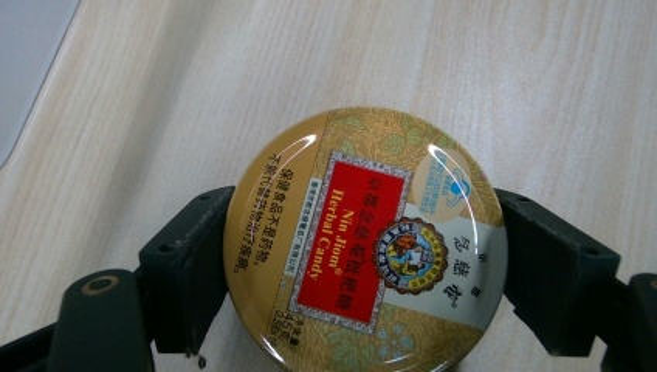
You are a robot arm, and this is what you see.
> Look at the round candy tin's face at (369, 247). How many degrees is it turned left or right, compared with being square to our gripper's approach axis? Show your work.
Normal (right, down, forward): x=-0.02, y=-0.15, z=-0.99
Fingers: x=0.00, y=-0.30, z=0.95
Result: 1 degree left
